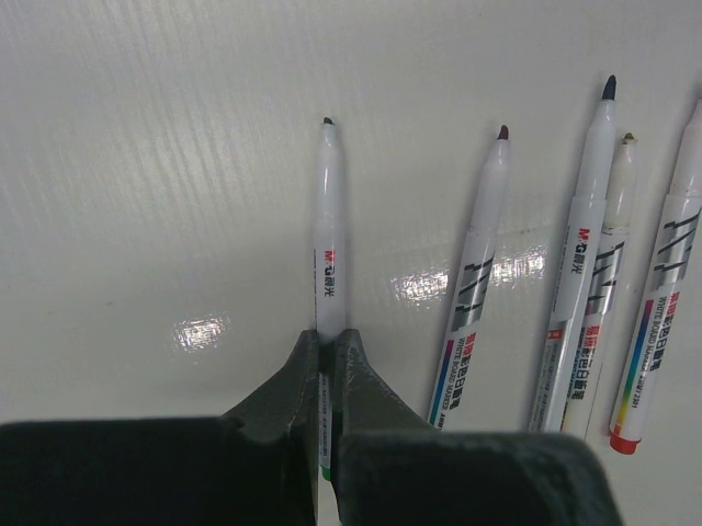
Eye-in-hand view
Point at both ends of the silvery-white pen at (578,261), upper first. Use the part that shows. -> (612,76) and (544,434)
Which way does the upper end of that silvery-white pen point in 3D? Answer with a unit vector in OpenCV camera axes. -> x=0.04, y=-0.96, z=-0.26
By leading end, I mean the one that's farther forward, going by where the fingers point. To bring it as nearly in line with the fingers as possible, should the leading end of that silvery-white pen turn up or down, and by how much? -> turn it down by 58 deg
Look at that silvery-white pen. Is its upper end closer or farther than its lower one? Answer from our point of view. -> closer
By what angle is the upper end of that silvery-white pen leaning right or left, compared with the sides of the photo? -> right by 11 deg
